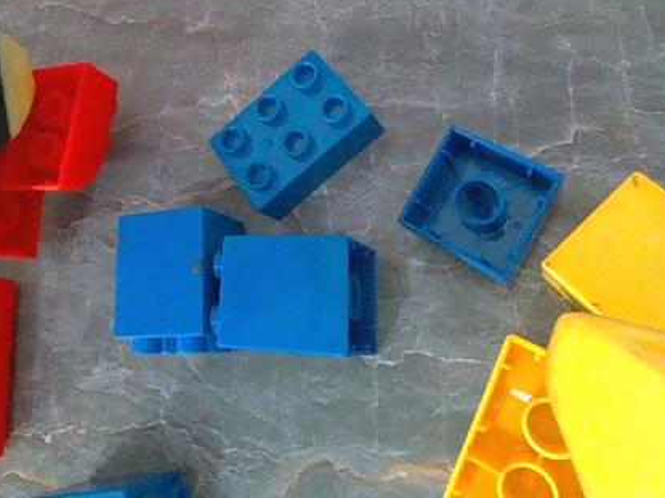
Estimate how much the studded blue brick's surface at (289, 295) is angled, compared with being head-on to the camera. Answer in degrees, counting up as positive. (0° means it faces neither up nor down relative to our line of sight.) 4
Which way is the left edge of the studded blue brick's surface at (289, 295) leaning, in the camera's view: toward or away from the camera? Away.
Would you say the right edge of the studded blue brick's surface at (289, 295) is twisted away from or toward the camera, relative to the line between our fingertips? Toward.
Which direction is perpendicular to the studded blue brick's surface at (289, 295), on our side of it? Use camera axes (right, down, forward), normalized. (-0.29, -0.12, -0.95)
